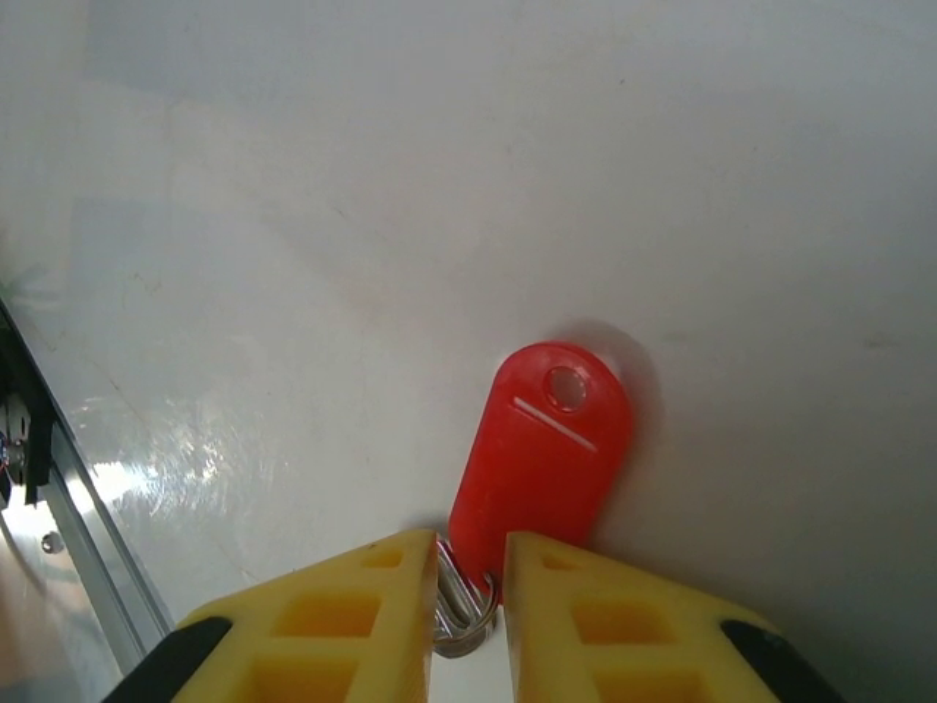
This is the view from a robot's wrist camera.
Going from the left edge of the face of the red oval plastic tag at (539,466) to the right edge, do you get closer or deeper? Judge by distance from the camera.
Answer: closer
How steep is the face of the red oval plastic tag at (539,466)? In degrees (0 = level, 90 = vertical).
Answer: 6 deg
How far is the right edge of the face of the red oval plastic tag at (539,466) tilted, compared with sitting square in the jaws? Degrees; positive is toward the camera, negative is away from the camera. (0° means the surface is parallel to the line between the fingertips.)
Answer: 36
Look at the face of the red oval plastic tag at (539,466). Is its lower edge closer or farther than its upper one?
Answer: farther
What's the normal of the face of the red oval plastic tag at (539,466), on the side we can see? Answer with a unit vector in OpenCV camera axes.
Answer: x=-0.59, y=0.17, z=-0.79
